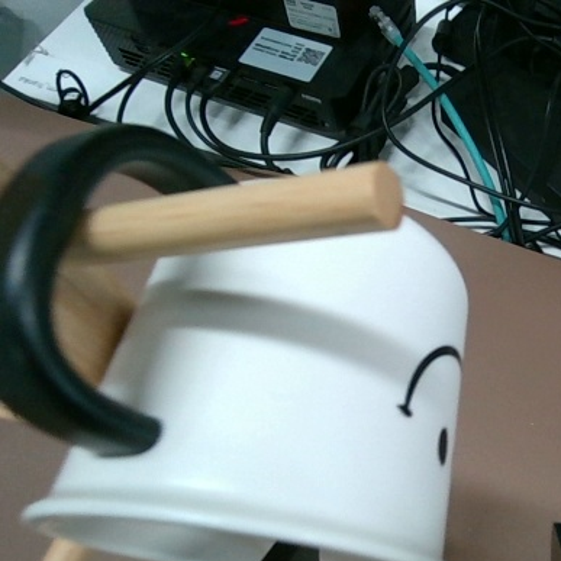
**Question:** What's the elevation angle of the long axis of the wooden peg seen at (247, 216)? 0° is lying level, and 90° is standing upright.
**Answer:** 22°

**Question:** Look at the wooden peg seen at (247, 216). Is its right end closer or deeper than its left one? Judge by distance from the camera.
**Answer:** Closer

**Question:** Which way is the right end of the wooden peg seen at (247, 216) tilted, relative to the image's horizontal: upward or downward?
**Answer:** Up

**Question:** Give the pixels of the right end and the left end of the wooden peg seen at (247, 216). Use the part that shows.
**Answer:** (403, 193) and (62, 243)

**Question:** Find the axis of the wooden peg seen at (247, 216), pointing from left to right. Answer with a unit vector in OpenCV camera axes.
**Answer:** x=0.78, y=-0.09, z=-0.61

